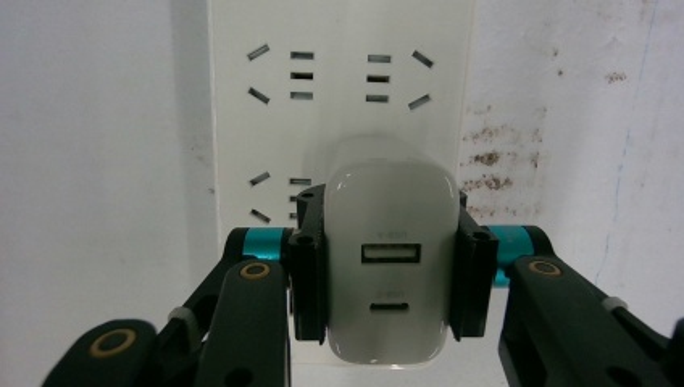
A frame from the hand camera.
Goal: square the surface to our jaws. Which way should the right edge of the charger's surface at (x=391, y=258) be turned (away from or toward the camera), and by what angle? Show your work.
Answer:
Normal (right, down, forward): (0.01, 0.23, -0.97)
Line between the fingertips: (1.00, 0.01, 0.01)
Result: 0 degrees
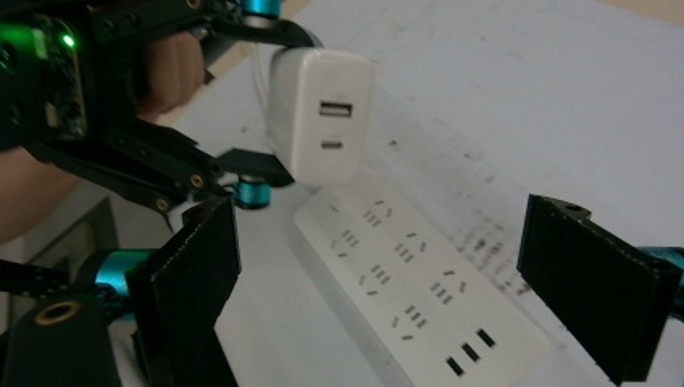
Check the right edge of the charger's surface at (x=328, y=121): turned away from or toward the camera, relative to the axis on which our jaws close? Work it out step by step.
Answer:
Normal (right, down, forward): (0.27, 0.38, -0.88)
Line between the fingertips: (1.00, 0.01, 0.01)
Result: away from the camera
